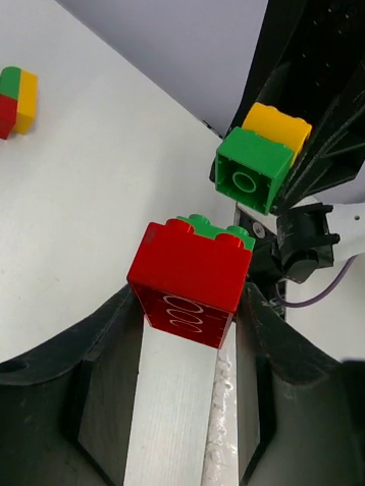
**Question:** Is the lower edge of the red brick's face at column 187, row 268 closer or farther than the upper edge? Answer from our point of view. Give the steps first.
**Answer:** Normal (right, down, forward): [-0.02, -0.41, -0.91]
Result: closer

